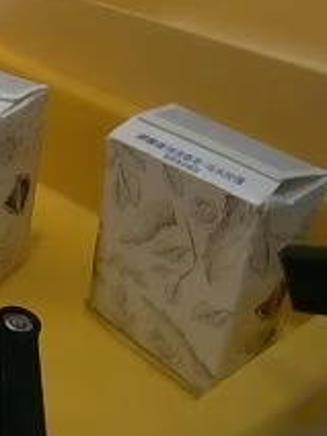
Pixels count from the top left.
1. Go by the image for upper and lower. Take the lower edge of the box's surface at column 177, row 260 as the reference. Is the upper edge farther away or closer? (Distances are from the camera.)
closer
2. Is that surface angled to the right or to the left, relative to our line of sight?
to the left
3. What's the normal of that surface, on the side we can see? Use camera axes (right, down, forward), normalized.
x=-0.67, y=0.44, z=-0.60
